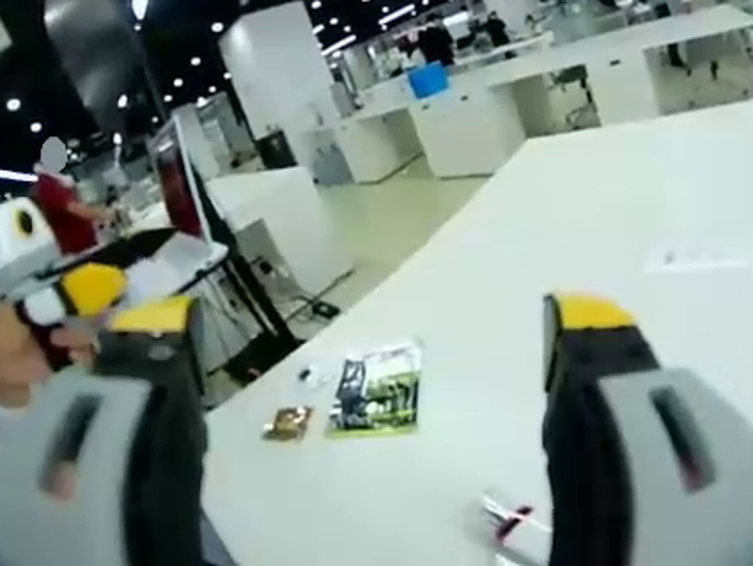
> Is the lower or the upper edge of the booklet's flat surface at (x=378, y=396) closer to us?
the lower edge
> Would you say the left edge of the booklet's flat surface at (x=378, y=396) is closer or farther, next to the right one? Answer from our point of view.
farther
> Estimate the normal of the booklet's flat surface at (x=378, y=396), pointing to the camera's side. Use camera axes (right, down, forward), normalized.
[-0.37, -0.78, -0.49]
